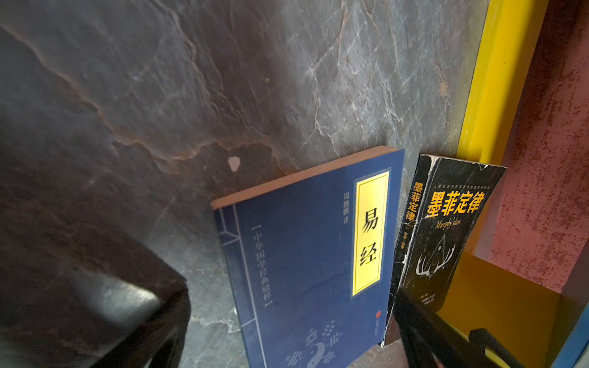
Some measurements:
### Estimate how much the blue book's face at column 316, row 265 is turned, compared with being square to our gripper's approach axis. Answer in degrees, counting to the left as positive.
-31

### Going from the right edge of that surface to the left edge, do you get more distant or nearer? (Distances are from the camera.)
Nearer

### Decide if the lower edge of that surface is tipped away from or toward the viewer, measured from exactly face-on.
Away from the viewer

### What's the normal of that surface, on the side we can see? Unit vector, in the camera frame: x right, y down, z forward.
x=0.53, y=0.28, z=-0.80

